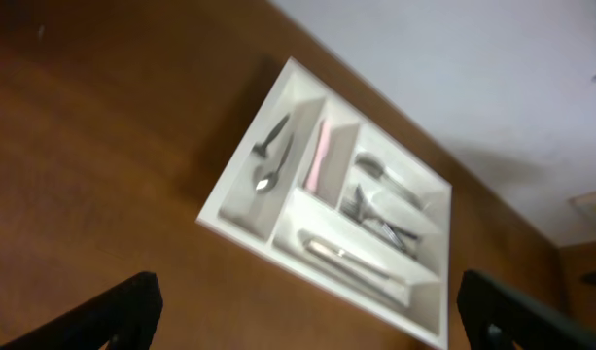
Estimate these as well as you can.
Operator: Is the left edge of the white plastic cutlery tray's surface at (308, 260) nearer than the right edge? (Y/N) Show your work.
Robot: Normal (right, down, forward): (0.51, -0.36, -0.78)
Result: Y
